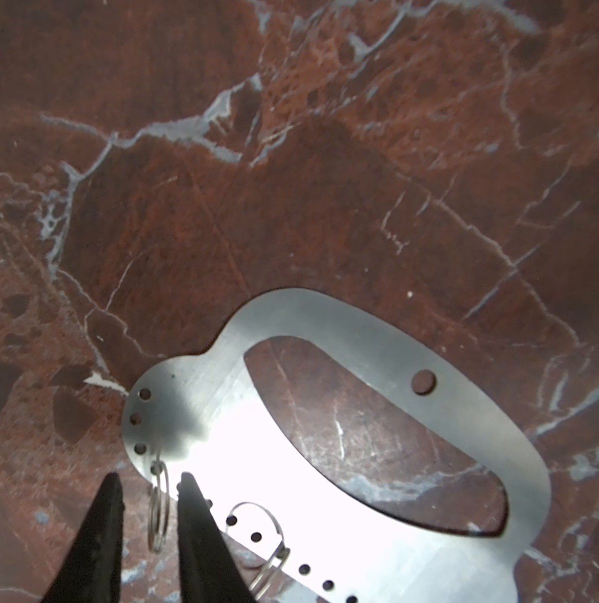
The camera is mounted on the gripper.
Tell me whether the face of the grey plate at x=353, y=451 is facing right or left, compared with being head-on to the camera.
right

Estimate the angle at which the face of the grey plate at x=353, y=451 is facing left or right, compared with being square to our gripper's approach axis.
2 degrees left

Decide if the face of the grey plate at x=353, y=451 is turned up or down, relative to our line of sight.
down

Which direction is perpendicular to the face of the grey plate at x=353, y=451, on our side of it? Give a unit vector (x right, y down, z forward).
(0.39, 0.12, -0.91)

